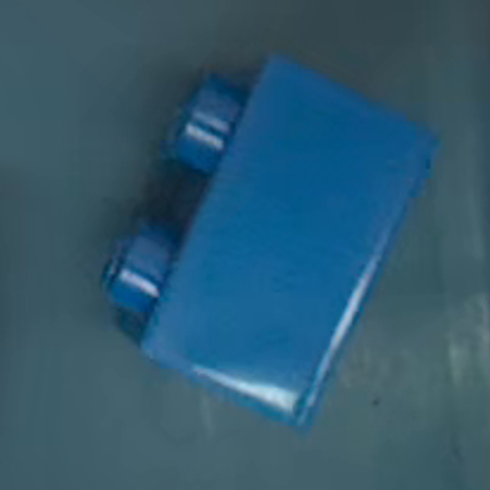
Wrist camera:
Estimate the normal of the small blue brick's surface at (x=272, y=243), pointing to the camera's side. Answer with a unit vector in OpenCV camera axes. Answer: (0.13, 0.02, -0.99)
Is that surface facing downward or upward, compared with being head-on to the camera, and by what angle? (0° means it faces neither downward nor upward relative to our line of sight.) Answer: 1° down
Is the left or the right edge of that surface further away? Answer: Right
